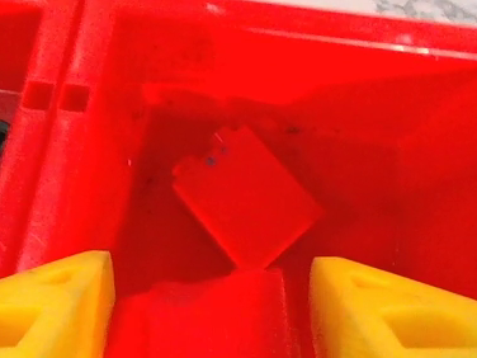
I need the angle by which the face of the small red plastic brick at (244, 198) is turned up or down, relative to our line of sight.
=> 6° up
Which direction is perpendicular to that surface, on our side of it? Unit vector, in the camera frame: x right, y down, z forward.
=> [0.03, -0.15, -0.99]
